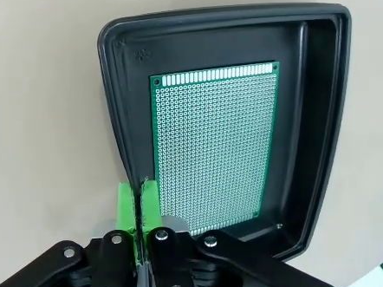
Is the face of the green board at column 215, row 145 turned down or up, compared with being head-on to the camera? Down.
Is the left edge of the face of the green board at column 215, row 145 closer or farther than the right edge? Closer.
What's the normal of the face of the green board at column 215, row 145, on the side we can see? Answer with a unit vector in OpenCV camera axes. (0.32, 0.47, -0.83)
